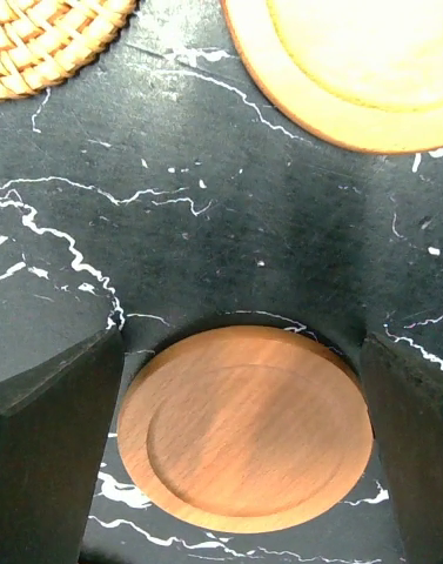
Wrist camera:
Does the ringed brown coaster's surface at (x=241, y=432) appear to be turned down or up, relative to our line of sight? down
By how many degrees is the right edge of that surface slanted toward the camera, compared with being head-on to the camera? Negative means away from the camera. 0
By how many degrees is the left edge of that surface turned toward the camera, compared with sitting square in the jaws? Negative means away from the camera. 1
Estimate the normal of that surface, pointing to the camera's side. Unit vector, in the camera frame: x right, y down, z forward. x=-0.04, y=0.40, z=-0.92
